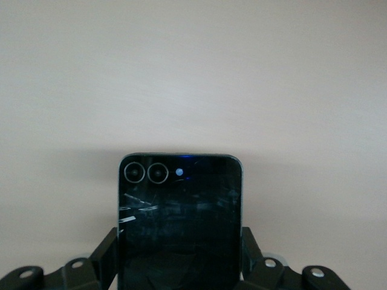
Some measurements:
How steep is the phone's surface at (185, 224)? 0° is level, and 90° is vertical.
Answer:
5 degrees.
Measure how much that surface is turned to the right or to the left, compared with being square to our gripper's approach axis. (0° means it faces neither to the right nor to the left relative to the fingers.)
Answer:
1 degree to the right.
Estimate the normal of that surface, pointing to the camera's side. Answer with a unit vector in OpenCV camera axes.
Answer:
(0.01, 0.00, -1.00)
